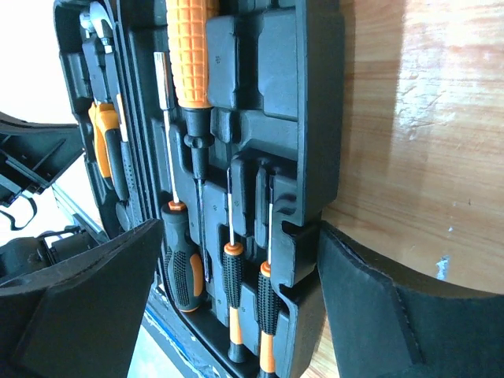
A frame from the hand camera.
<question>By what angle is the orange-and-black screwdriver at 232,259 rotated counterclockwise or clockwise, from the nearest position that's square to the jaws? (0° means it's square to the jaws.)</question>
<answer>counterclockwise by 1 degree</answer>
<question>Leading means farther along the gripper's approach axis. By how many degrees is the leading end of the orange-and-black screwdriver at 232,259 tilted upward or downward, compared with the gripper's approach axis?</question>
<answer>upward by 63 degrees</answer>
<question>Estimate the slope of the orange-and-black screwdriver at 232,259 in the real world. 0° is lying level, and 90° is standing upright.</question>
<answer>1 degree</answer>
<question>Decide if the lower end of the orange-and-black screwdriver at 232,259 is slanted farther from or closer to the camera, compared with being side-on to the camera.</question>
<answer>farther from the camera</answer>
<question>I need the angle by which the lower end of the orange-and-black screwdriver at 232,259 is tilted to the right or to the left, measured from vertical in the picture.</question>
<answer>to the right by 2 degrees</answer>
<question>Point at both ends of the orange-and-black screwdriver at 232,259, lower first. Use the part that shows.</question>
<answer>235,363 and 229,168</answer>
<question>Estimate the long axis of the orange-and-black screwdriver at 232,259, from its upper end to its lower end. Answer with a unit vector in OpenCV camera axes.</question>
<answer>(0.00, 0.92, 0.39)</answer>
